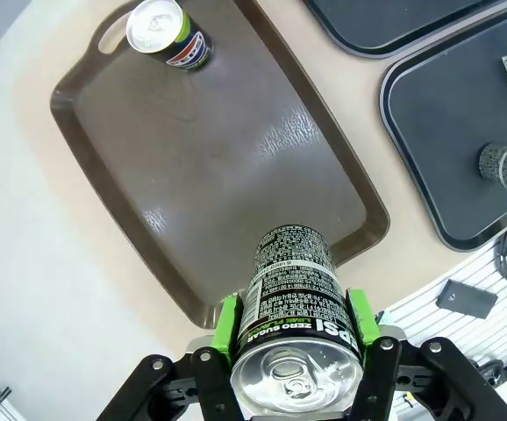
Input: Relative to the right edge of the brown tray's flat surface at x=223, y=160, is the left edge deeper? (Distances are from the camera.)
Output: Yep
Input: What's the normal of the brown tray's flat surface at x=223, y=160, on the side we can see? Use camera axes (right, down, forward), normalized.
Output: x=-0.11, y=0.27, z=-0.95
